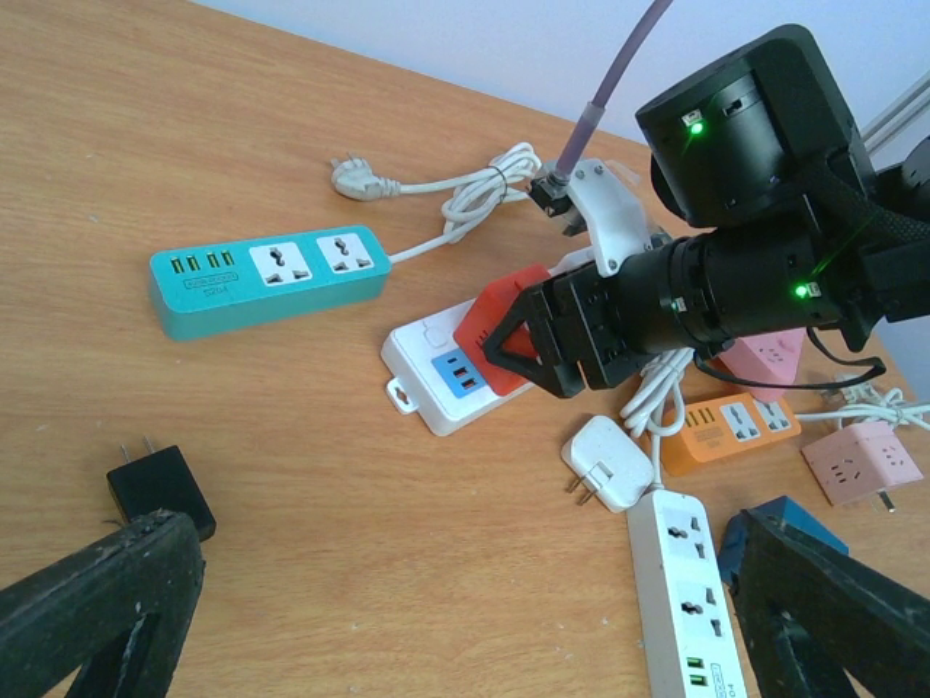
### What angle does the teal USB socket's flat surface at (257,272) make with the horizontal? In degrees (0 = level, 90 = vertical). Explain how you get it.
Normal (right, down, forward): (0.41, -0.53, -0.74)
Up: (0.40, -0.53, -0.74)
Result: 1°

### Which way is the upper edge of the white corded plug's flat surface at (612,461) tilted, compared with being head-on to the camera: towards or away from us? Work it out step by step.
Normal (right, down, forward): (0.36, -0.53, -0.77)
Result: away from us

